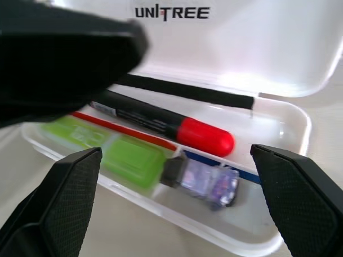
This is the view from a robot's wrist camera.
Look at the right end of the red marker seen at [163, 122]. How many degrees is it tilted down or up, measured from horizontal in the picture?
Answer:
21° down
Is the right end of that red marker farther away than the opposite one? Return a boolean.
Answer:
False
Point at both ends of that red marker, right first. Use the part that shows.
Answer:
[233, 149] and [94, 95]
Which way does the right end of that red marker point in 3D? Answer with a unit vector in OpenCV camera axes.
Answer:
(0.84, 0.33, -0.43)
